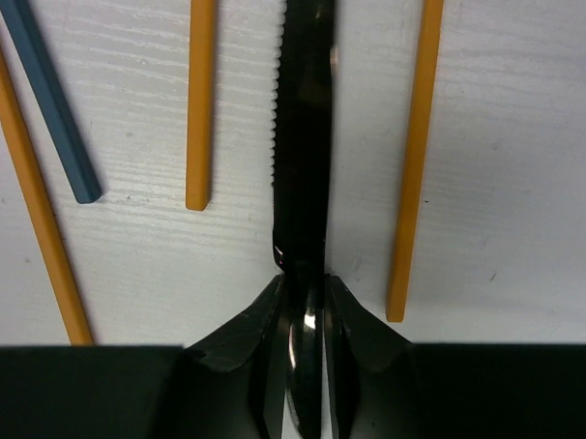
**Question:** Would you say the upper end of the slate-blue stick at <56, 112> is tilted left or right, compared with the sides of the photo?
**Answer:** Left

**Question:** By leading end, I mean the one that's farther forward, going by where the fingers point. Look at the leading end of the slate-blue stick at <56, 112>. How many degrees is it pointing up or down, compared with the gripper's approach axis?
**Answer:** 66° up

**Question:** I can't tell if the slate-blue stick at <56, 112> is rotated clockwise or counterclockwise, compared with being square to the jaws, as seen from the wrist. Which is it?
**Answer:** Counterclockwise

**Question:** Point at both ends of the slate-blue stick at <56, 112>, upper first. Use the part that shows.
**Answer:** <10, 0> and <91, 202>

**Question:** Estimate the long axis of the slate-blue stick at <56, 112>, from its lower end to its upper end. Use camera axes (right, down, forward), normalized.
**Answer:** [-0.15, -0.91, -0.38]

